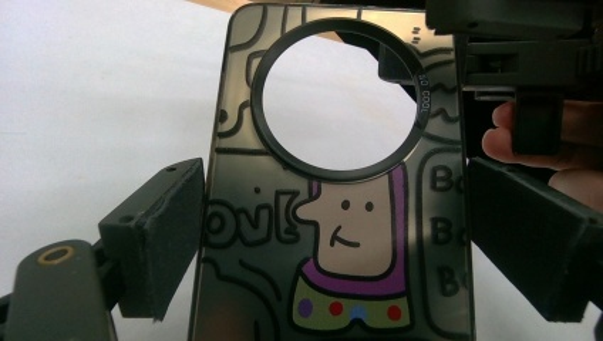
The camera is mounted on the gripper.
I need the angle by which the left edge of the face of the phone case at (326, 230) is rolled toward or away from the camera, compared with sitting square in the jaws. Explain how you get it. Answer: Normal (right, down, forward): [-0.02, -0.22, -0.98]
Line between the fingertips: [1.00, 0.00, 0.00]
Result: away by 1°
